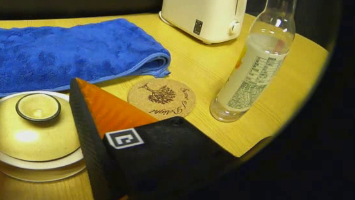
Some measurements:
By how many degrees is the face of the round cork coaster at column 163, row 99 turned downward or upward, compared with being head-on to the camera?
Upward by 47°
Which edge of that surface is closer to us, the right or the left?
The left edge
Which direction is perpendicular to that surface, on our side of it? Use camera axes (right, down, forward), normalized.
x=0.31, y=-0.70, z=-0.64
